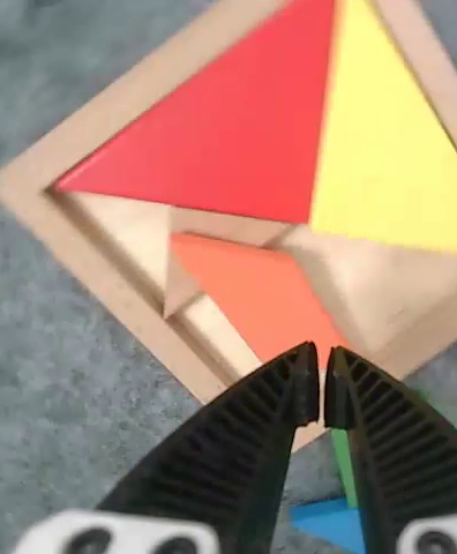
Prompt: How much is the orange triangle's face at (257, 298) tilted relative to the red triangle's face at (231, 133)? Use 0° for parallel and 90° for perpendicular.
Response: 3°

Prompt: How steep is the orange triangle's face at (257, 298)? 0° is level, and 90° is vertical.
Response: 3°

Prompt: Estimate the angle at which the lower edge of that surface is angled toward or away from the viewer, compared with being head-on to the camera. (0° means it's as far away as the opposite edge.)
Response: away by 21°

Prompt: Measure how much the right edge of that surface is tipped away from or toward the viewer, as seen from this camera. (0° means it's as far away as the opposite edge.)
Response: away by 4°

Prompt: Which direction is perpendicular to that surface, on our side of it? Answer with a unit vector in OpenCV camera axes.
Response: x=0.01, y=0.32, z=-0.95

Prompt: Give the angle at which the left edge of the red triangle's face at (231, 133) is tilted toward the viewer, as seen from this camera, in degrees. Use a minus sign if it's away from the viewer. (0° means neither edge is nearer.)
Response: -2

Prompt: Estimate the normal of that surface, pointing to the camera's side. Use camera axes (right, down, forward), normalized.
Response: x=-0.04, y=0.31, z=-0.95

